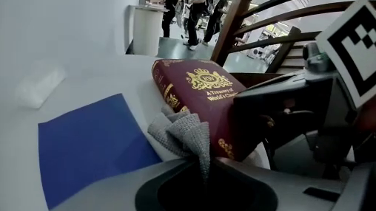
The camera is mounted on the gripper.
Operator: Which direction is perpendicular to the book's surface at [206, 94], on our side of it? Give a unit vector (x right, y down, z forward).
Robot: [0.23, -0.66, -0.71]
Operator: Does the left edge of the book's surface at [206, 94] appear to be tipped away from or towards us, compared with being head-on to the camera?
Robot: Towards us.
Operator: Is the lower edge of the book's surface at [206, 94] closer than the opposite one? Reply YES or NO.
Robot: YES
